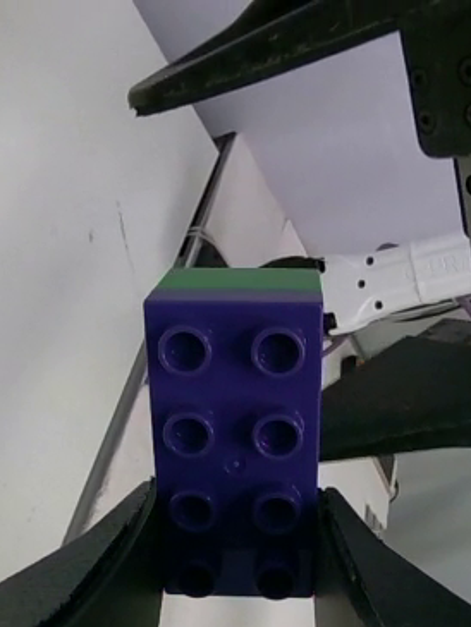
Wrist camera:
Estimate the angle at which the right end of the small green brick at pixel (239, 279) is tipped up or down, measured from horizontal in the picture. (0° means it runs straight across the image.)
down by 1 degree
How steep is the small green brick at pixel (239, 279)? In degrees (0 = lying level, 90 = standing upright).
65 degrees
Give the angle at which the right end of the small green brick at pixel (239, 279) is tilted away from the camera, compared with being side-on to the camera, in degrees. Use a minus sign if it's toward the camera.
-6
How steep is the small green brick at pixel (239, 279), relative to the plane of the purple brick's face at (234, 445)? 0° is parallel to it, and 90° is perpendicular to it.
3 degrees
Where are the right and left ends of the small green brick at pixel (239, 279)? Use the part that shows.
(320, 280) and (157, 278)
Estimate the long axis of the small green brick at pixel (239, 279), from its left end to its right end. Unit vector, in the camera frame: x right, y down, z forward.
(0.99, 0.02, -0.10)
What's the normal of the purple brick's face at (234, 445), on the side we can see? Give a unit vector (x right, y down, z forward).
(-0.05, 0.22, -0.97)
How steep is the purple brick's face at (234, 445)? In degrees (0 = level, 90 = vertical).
69 degrees
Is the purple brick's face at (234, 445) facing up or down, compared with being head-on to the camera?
down
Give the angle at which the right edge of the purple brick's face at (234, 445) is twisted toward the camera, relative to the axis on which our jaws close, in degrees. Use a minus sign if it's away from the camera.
0
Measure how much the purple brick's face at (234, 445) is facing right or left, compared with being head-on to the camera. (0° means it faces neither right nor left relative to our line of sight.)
left by 3 degrees
